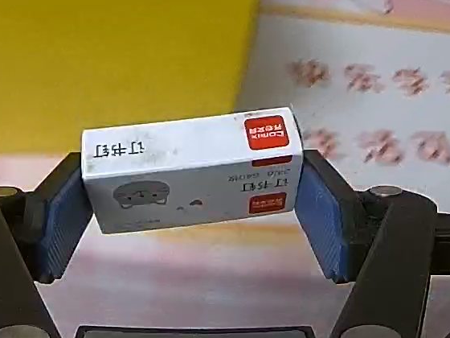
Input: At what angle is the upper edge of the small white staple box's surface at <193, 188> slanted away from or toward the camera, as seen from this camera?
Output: 46° toward
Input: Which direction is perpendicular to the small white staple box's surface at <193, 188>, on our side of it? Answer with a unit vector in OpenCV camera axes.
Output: [0.14, 0.69, -0.71]
